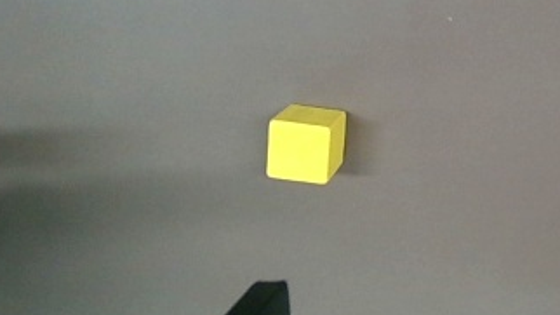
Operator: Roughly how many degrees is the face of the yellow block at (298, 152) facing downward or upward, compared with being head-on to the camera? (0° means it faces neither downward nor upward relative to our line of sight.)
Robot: down by 18 degrees
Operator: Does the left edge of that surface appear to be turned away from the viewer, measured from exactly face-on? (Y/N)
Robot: Y
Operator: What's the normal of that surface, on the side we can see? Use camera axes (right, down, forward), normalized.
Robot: (-0.32, 0.30, -0.90)
